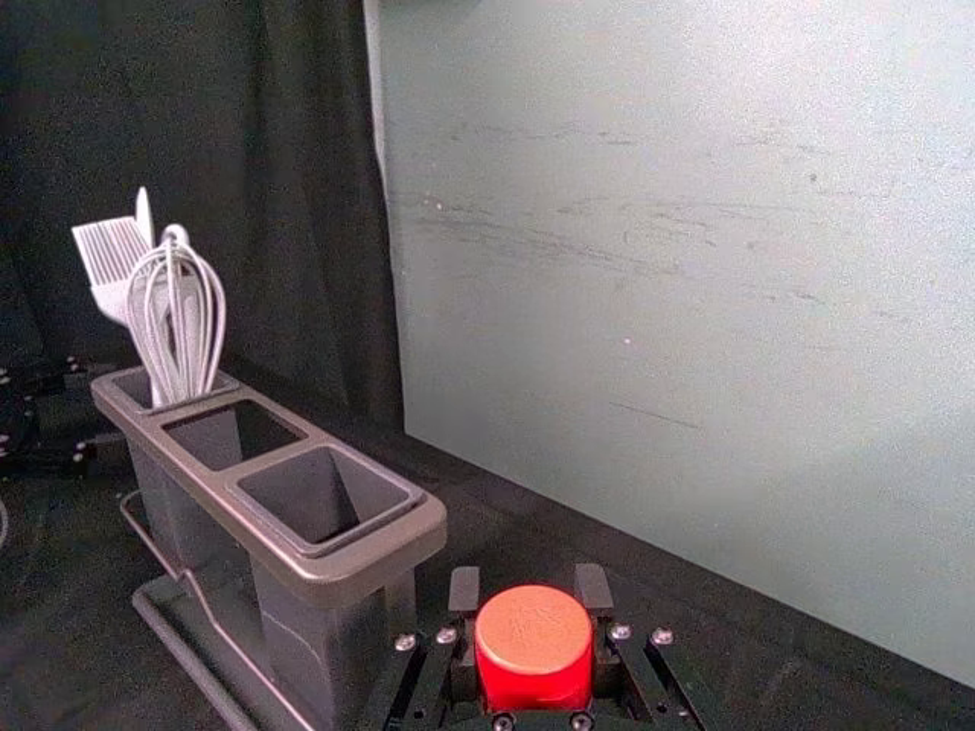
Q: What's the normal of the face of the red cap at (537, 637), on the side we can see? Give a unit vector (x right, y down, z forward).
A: (-0.08, -0.95, -0.31)
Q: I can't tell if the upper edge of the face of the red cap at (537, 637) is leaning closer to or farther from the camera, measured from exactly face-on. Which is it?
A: farther
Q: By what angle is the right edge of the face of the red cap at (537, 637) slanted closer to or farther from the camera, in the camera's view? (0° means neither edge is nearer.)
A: 3° closer
